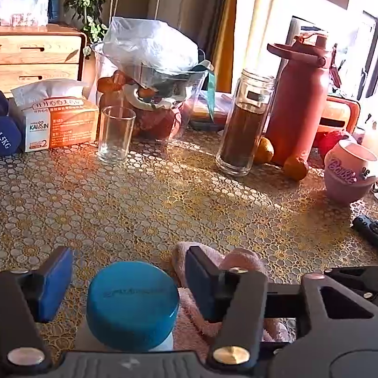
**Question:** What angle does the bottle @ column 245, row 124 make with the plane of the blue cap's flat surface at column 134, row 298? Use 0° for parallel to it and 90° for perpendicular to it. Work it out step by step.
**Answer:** Ends: upper column 258, row 73; lower column 231, row 175
Axis, lower to upper (right, down, forward): x=0.19, y=-0.80, z=-0.56
Other normal: x=0.21, y=-0.68, z=-0.70
Result: 80 deg

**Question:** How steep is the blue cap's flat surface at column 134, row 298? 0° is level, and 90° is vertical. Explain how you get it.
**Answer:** Normal (right, down, forward): x=0.21, y=-0.68, z=-0.70
Up: x=0.23, y=-0.83, z=-0.51
Result: 14 deg

